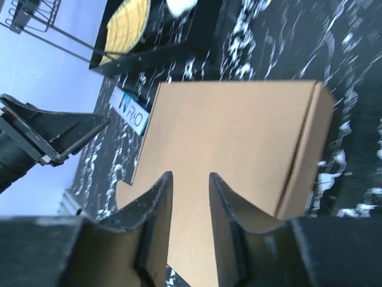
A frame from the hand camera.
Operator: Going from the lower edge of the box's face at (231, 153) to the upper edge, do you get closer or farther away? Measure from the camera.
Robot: farther away
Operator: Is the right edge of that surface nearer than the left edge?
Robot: yes
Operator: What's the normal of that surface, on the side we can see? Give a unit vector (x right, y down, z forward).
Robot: (-0.69, -0.21, -0.70)
